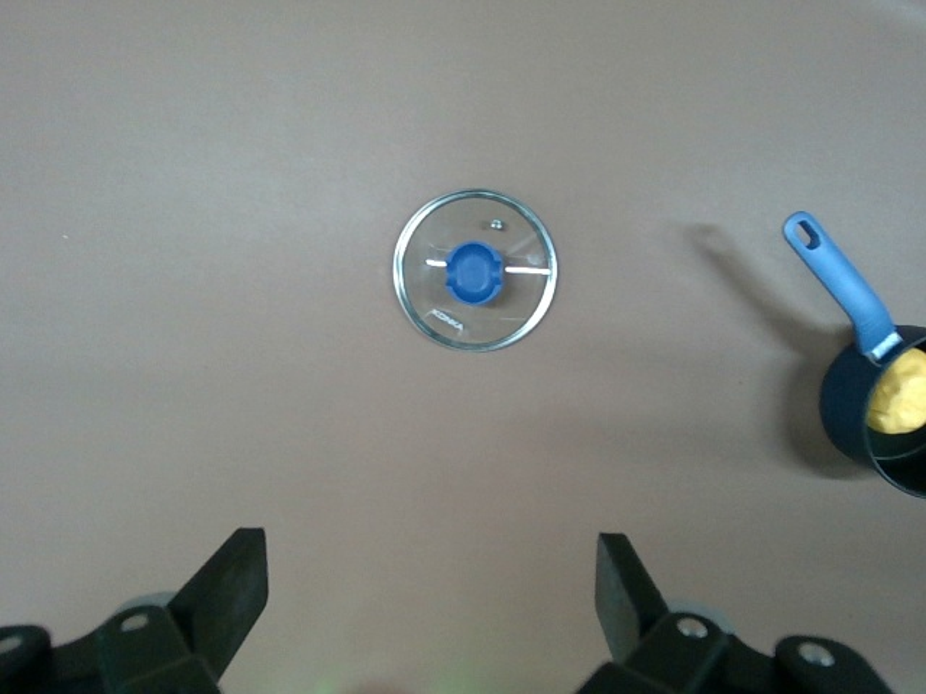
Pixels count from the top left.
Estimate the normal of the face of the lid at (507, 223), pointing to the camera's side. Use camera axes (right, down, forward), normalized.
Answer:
(-0.03, 0.14, -0.99)
